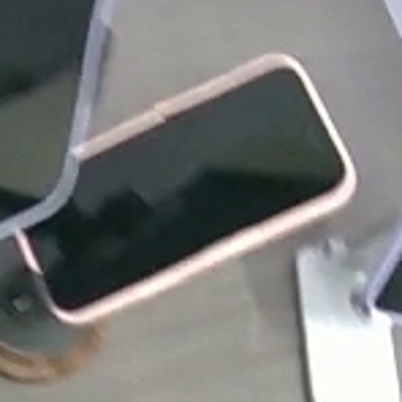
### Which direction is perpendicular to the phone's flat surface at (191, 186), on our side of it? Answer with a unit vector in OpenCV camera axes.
(-0.04, -0.28, -0.96)

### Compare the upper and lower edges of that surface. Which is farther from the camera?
Upper

